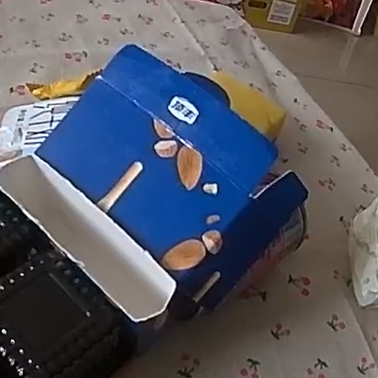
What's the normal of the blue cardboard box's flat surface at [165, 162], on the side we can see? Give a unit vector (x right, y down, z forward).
(-0.15, -0.24, -0.96)

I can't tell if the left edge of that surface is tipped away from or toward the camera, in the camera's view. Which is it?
Away from the camera

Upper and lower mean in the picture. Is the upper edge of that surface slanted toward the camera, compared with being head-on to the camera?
Nope

